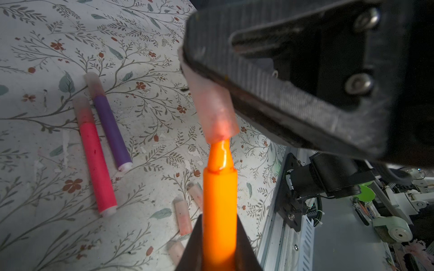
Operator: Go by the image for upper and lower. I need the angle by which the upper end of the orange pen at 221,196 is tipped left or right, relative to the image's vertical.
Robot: Left by 3°
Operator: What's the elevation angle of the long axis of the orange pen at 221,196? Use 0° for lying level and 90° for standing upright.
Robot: 25°
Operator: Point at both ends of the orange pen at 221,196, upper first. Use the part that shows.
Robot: 218,139 and 225,270
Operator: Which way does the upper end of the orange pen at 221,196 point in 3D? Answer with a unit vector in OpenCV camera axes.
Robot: (-0.05, -1.00, 0.03)
